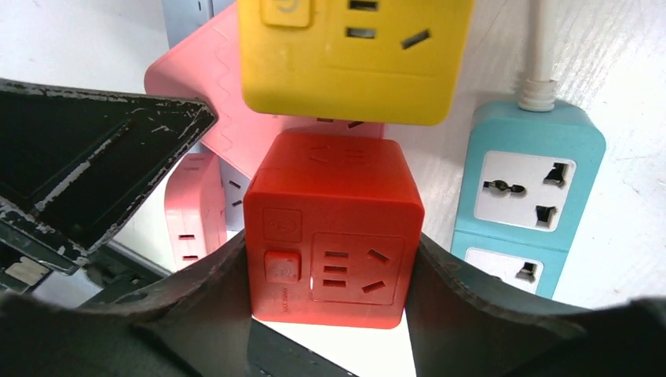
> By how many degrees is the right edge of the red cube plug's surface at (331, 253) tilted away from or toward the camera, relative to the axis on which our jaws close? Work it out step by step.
Normal (right, down, forward): x=-0.05, y=0.40, z=-0.92
Line between the fingertips: x=1.00, y=0.00, z=-0.02
Result: 2° toward.
